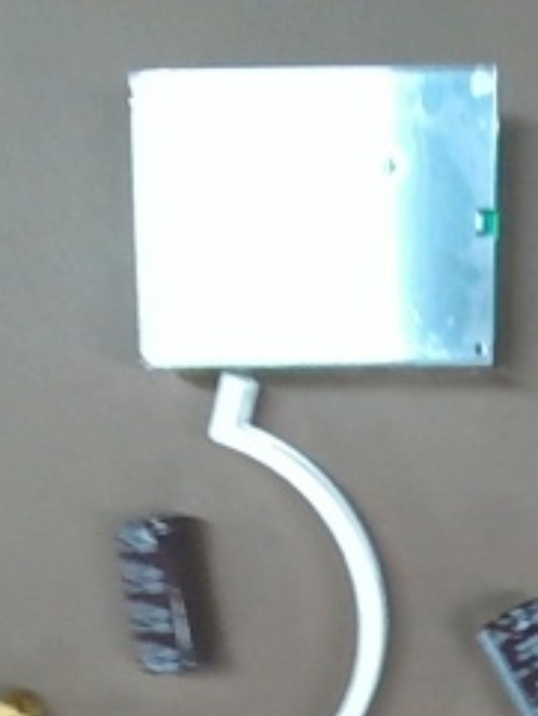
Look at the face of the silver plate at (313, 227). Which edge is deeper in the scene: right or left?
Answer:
Left
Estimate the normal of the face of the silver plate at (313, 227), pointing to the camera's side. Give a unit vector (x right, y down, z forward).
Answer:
(-0.19, -0.03, -0.98)
